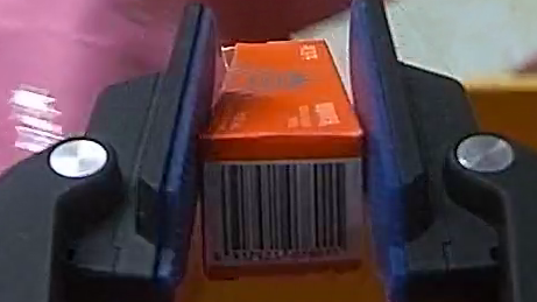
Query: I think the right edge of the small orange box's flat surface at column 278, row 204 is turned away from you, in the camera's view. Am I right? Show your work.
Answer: Normal (right, down, forward): x=0.14, y=0.19, z=-0.97
Result: yep
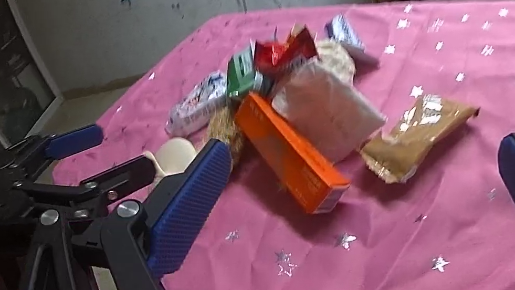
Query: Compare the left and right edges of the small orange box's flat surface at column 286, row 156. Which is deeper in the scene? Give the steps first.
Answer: Normal (right, down, forward): x=-0.74, y=-0.06, z=-0.67
Result: left
